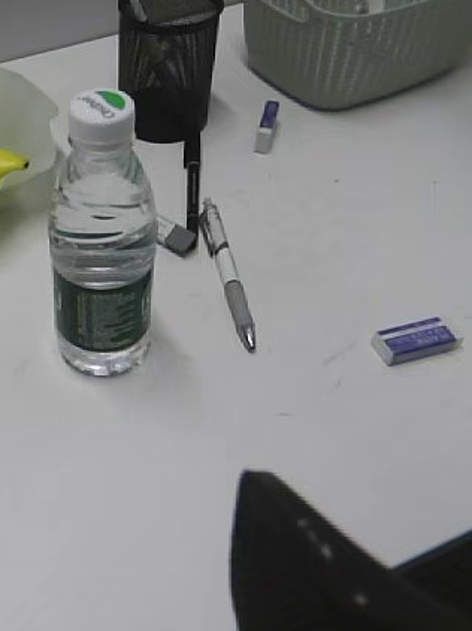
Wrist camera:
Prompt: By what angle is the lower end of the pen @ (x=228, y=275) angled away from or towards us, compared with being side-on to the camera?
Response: 44 degrees towards

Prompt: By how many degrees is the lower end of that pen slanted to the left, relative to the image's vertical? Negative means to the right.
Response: -18

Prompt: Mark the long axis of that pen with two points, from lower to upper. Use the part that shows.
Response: (x=253, y=351) and (x=203, y=199)

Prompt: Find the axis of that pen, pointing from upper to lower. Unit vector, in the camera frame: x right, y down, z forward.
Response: x=0.23, y=0.72, z=-0.65

